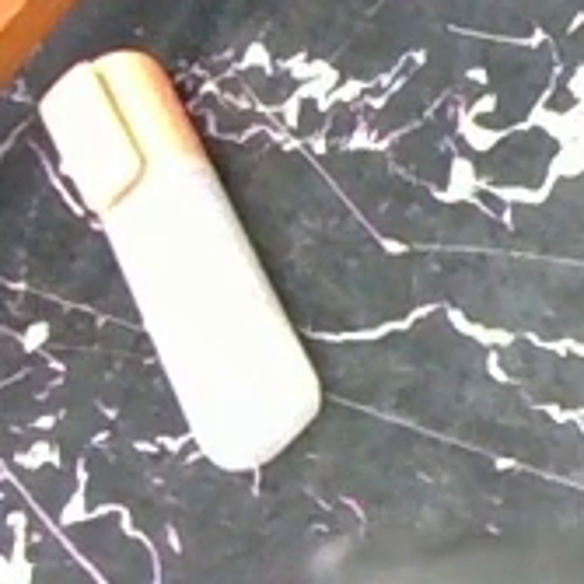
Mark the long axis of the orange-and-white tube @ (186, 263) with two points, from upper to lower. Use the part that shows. (88, 60) and (279, 457)
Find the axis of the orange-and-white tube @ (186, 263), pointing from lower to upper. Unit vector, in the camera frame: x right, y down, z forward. [-0.31, -0.71, 0.63]
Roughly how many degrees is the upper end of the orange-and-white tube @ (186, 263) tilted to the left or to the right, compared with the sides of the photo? 26 degrees left
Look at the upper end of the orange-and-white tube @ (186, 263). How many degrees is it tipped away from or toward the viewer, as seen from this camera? 41 degrees away
